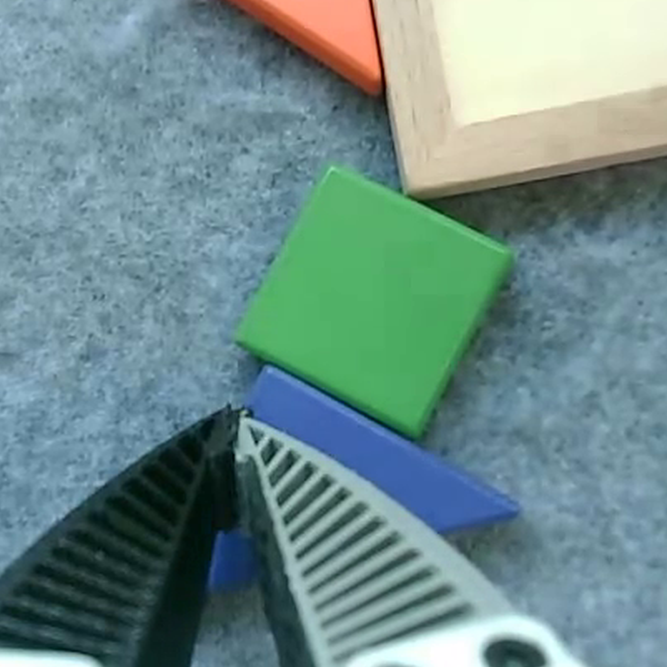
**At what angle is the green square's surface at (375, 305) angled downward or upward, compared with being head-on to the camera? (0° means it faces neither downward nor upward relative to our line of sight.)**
up by 6°

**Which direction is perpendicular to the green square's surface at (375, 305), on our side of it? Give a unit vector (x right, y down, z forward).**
(-0.04, -0.07, -1.00)

